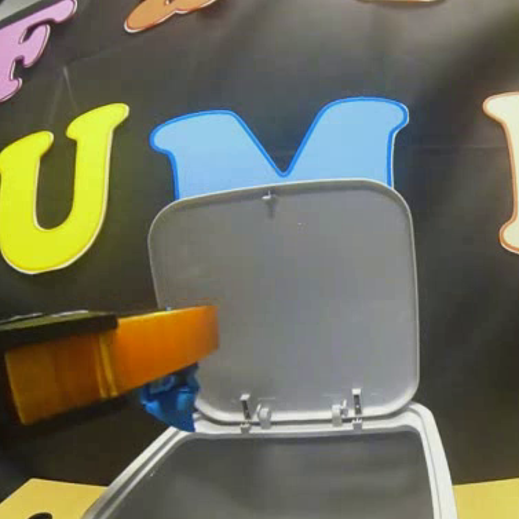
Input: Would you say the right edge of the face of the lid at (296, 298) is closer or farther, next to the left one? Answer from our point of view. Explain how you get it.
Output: Normal (right, down, forward): x=-0.24, y=0.14, z=-0.96
Result: closer
